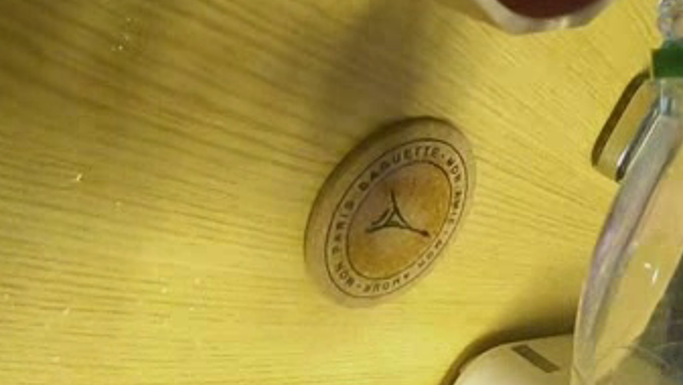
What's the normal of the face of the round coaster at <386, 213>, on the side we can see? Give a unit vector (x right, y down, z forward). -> [0.59, 0.29, -0.75]
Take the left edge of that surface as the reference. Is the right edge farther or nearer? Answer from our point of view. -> Farther.
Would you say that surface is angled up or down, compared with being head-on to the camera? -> Down.
